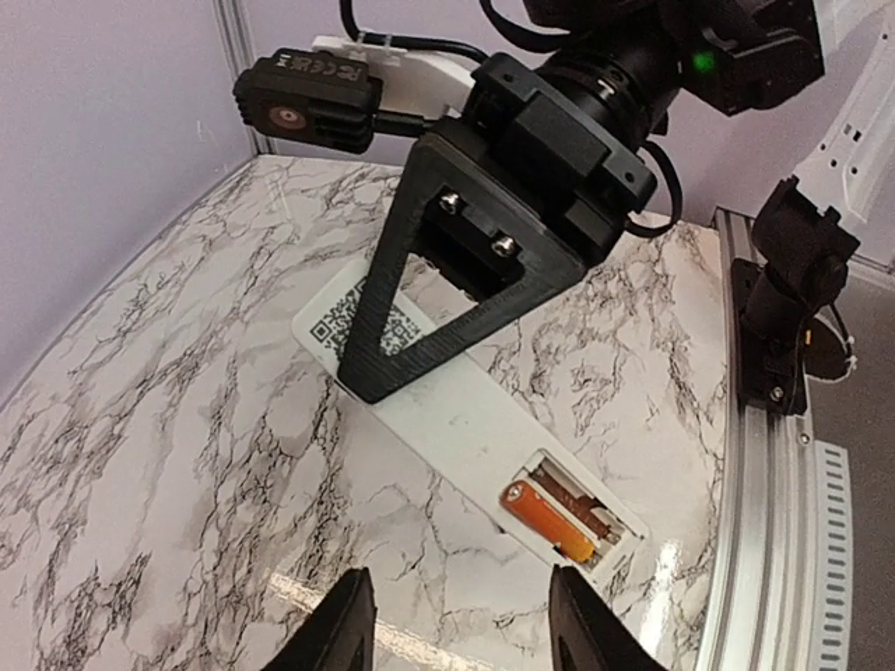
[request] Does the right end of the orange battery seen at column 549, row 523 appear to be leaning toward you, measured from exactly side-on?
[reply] Nope
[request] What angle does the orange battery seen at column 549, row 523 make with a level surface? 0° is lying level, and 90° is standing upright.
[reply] 37°
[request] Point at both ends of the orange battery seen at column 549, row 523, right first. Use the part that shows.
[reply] column 591, row 559 and column 507, row 487
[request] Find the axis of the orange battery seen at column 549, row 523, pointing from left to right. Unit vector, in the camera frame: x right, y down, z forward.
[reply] [0.71, 0.70, 0.13]
